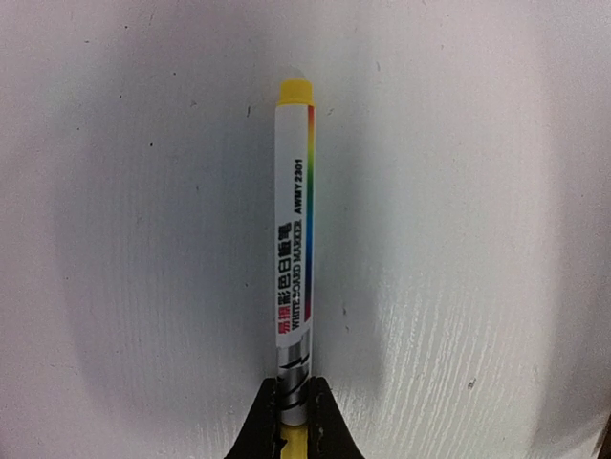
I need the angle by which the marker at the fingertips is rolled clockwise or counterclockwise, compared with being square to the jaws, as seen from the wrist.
0 degrees.
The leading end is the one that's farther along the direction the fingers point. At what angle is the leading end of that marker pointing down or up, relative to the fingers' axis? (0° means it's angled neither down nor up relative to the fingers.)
Up by 72 degrees.
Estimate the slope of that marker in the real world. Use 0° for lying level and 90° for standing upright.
3 degrees.
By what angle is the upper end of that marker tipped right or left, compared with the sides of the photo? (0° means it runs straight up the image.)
0 degrees.
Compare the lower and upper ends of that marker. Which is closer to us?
Upper.
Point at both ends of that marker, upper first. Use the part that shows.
(295, 79) and (294, 426)
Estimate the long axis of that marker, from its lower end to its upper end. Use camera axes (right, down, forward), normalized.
(0.01, -0.99, -0.15)
